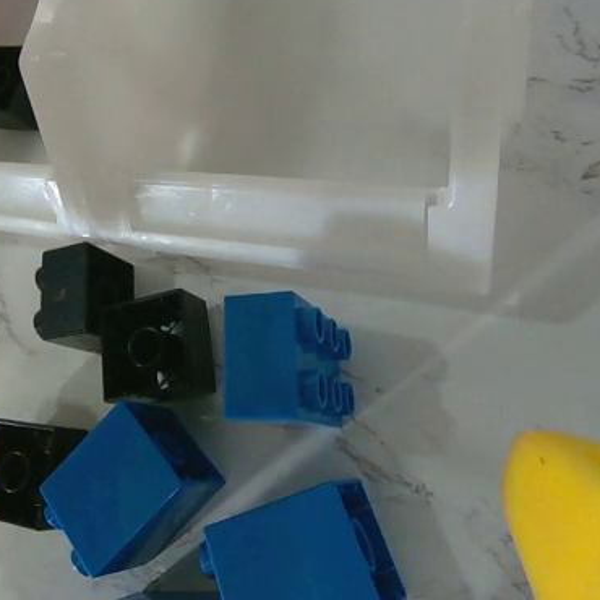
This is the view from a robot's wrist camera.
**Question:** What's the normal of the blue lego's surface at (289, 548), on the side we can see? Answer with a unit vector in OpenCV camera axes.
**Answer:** x=-0.27, y=-0.21, z=-0.94

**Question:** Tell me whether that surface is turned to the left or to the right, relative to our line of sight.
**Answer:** to the left

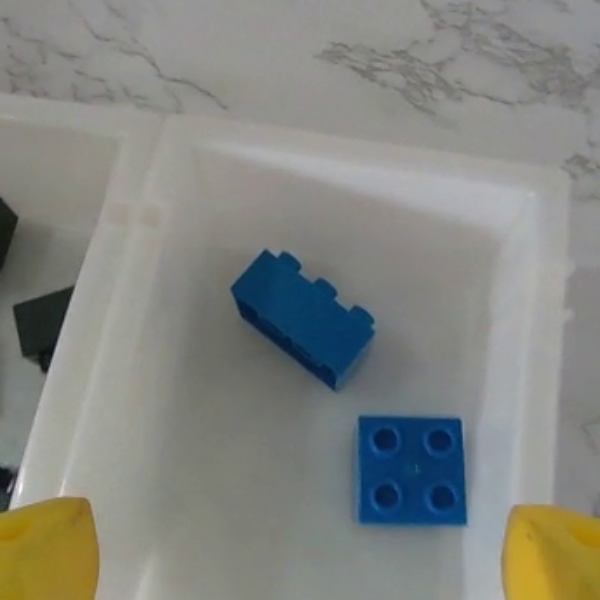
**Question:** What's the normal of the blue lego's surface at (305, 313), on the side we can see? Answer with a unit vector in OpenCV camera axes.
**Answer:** x=-0.02, y=-0.30, z=-0.95

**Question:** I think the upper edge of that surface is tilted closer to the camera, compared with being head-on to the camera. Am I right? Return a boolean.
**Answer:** false

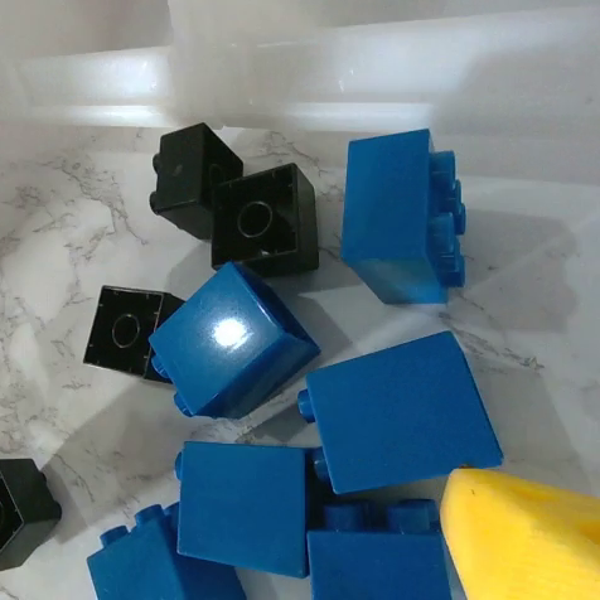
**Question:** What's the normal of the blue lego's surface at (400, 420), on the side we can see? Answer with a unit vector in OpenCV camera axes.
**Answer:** x=-0.33, y=-0.24, z=-0.91

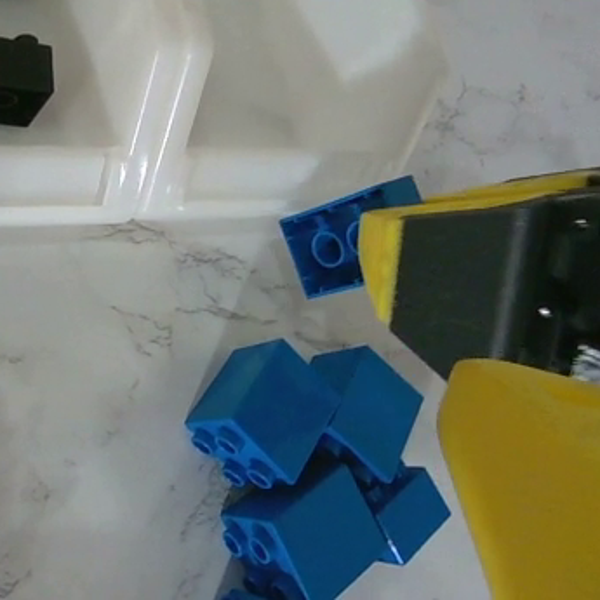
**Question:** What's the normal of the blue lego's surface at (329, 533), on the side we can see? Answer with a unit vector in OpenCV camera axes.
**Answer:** x=0.62, y=-0.20, z=-0.76

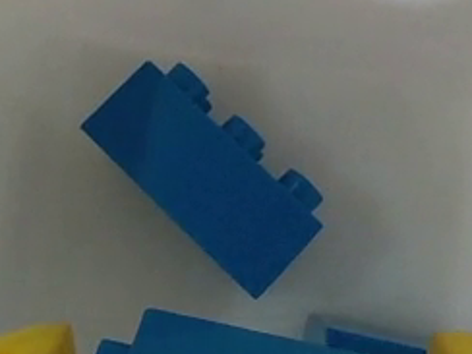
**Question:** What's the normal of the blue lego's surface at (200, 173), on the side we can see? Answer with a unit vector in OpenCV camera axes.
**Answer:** x=0.00, y=-0.10, z=-0.99

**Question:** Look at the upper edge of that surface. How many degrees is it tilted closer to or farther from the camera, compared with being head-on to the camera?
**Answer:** farther from the camera by 6 degrees

